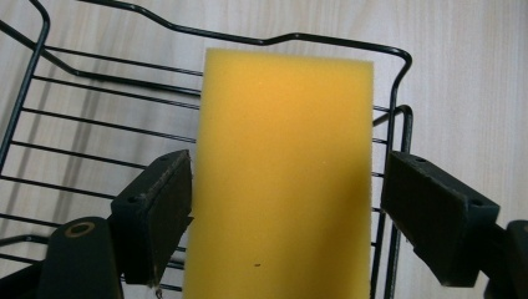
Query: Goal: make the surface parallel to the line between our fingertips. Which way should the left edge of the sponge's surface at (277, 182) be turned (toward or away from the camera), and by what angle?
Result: turn it away from the camera by 1°
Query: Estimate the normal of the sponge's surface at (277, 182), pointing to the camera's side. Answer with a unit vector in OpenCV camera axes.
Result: x=0.01, y=-0.11, z=-0.99
